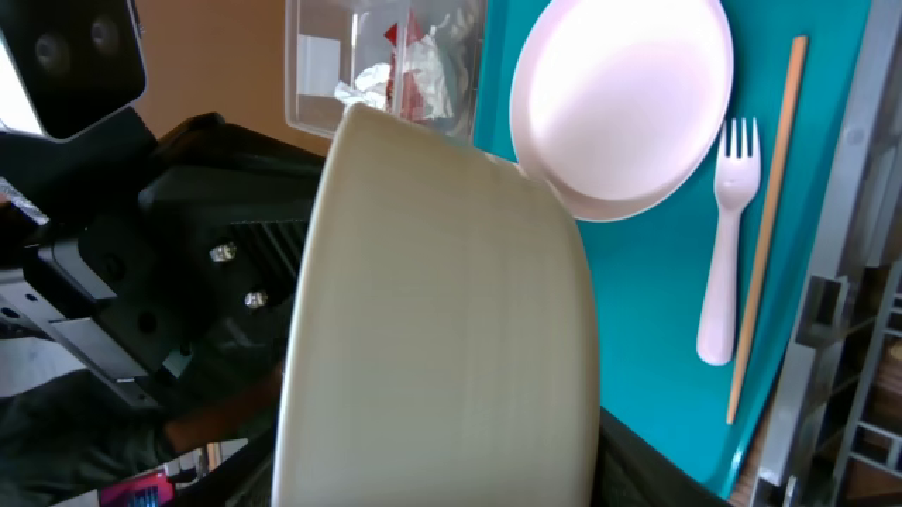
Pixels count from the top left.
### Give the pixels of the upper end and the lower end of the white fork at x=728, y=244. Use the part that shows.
x=744, y=118 and x=712, y=364

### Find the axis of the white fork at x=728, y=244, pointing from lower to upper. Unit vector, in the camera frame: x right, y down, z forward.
(0.03, -0.98, -0.17)

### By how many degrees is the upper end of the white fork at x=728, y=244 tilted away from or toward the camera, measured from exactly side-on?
7° toward the camera

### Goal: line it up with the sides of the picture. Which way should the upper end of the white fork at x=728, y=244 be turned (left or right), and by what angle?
turn it 7° left

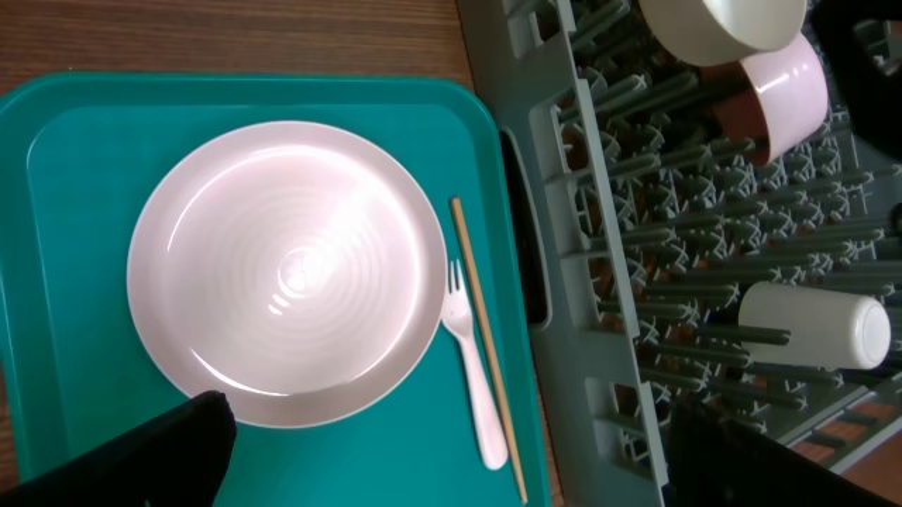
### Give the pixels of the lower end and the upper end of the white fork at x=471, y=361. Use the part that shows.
x=499, y=469 and x=446, y=263

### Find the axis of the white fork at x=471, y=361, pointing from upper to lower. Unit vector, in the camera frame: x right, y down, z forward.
(0.25, 0.97, 0.04)

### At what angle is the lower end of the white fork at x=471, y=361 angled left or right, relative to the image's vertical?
14° right

